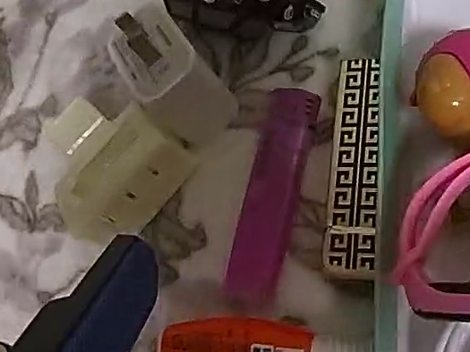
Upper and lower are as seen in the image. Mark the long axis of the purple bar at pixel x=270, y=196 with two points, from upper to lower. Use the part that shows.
x=297, y=88 and x=246, y=305
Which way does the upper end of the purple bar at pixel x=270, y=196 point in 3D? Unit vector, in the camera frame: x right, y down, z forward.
(0.25, -0.95, 0.17)
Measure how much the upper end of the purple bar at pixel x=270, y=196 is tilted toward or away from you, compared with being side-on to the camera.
9 degrees away
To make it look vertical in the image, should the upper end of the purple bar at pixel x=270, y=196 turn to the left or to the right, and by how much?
Turn it 13 degrees left
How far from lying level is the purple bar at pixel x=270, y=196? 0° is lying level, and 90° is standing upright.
3 degrees
